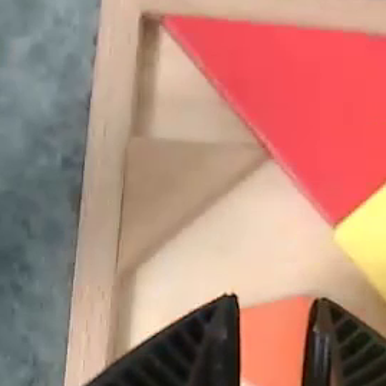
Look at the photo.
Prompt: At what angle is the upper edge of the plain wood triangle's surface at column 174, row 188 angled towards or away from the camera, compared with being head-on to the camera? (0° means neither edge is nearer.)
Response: 6 deg away

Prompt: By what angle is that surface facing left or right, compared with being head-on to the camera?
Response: 4 deg left

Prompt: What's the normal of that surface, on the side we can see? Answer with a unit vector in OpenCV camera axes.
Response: (-0.04, -0.10, -0.99)

